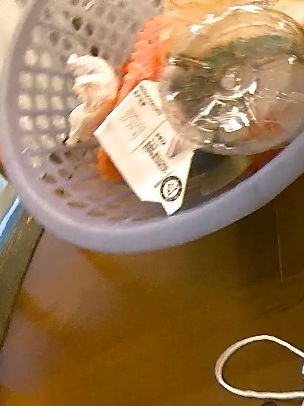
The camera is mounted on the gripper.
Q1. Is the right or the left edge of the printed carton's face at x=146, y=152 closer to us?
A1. Right.

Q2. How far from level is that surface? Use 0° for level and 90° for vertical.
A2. 54 degrees.

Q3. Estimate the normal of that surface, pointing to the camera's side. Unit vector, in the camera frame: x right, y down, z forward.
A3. [-0.39, 0.09, -0.92]

